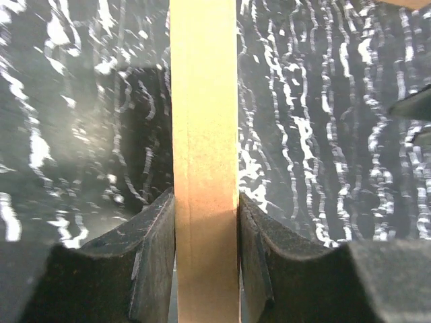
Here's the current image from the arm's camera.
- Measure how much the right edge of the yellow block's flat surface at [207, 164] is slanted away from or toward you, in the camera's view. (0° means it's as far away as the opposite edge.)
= 2 degrees toward
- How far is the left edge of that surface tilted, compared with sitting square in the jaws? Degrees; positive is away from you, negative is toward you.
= 0
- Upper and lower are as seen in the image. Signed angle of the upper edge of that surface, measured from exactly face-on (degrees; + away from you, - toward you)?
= -3
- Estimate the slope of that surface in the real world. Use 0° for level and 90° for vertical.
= 26 degrees
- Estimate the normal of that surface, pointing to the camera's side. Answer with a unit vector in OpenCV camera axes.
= (0.00, 0.03, -1.00)
